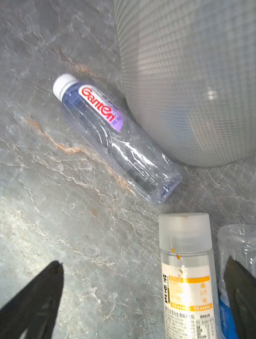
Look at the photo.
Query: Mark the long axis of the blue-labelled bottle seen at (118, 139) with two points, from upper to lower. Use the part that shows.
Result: (57, 77) and (170, 193)
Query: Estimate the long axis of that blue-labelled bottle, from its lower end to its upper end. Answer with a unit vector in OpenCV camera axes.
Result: (-0.72, -0.69, 0.06)
